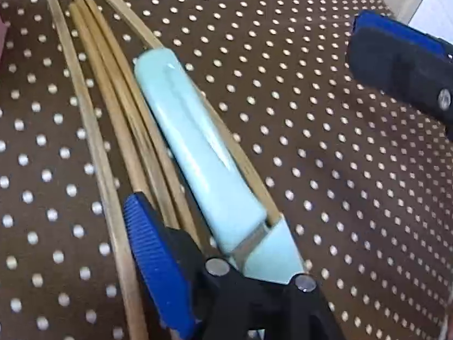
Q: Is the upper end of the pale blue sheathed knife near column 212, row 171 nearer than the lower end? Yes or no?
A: no
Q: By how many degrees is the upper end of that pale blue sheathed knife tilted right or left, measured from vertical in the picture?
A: 27° left
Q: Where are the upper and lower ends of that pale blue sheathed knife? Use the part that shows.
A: column 142, row 53 and column 266, row 294
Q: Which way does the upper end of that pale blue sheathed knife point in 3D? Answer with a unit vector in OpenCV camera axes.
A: [-0.50, -0.86, 0.15]
